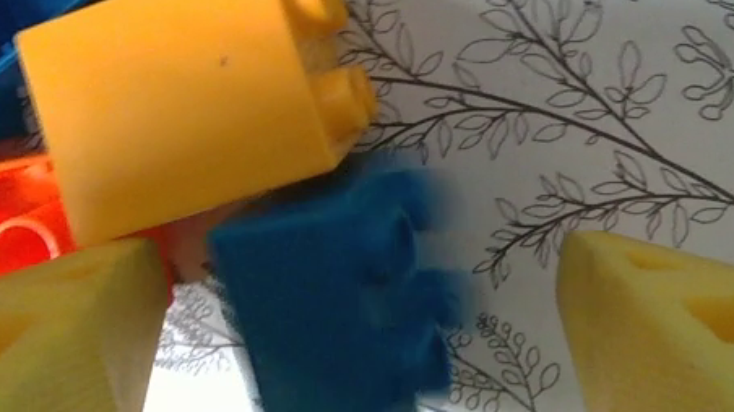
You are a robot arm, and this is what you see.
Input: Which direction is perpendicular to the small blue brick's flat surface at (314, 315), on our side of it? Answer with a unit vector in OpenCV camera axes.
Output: x=-0.08, y=0.34, z=-0.94
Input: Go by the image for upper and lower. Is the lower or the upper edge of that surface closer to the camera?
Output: upper
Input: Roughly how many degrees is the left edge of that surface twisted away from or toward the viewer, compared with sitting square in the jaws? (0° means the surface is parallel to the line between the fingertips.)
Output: 6° away
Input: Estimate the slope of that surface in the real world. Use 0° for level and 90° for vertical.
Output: 6°
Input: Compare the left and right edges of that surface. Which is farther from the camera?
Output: left
